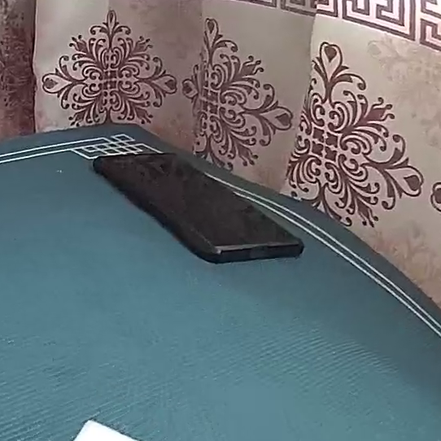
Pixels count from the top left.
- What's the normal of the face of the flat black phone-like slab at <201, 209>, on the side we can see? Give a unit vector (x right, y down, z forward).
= x=0.19, y=-0.90, z=-0.39
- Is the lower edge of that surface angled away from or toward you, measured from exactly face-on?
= toward
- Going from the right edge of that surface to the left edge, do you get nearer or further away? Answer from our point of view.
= nearer
